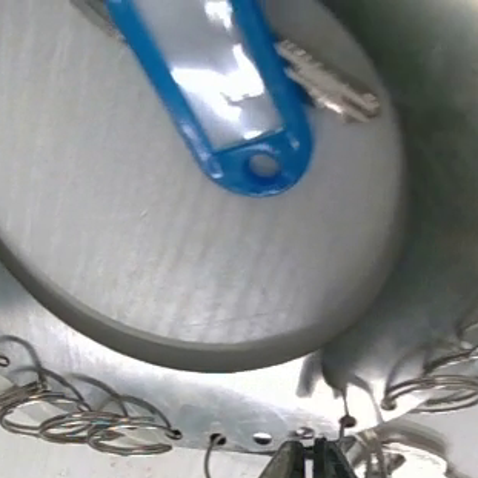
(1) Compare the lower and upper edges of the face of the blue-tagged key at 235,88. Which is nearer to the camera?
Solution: upper
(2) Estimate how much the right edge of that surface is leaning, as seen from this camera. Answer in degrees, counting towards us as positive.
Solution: 9
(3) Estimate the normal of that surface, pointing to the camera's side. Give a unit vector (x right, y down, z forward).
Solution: [-0.13, 0.57, -0.81]
